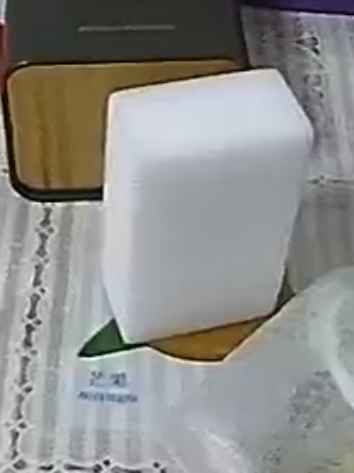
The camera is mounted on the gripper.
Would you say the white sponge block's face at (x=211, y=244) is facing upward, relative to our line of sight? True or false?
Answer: False.
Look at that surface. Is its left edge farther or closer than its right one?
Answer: Closer.
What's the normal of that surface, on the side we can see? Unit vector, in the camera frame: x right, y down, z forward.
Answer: [0.23, 0.72, -0.65]
